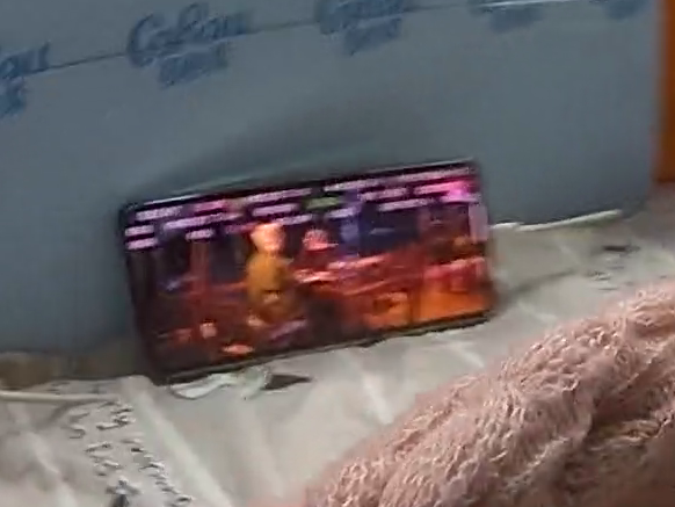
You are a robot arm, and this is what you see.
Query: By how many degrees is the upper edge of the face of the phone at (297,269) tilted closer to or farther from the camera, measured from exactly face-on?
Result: 3° farther.
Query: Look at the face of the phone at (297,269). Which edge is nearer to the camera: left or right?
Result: Left.
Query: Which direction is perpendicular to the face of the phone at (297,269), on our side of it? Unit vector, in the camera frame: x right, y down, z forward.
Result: x=0.25, y=-0.06, z=-0.96
